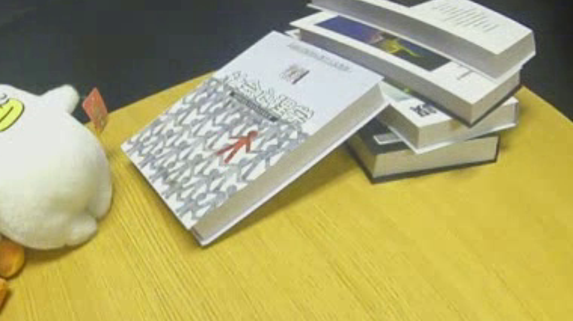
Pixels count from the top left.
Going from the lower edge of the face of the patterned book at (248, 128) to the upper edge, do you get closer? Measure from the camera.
Nope.
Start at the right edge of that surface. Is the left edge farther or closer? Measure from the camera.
Farther.
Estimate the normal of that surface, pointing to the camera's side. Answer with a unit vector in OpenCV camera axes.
x=-0.32, y=-0.64, z=-0.70
